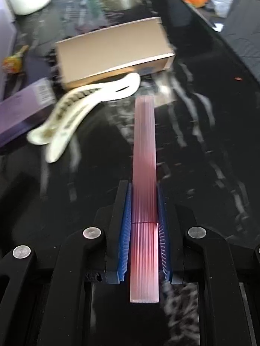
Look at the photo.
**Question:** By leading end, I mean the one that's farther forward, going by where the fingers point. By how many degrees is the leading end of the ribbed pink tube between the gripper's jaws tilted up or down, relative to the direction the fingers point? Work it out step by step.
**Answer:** Ends: upper (144,95); lower (144,303)
Axis, lower to upper (right, down, forward): x=0.04, y=-0.84, z=0.54
Fingers: x=0.06, y=-0.44, z=0.89
Result: 31° up

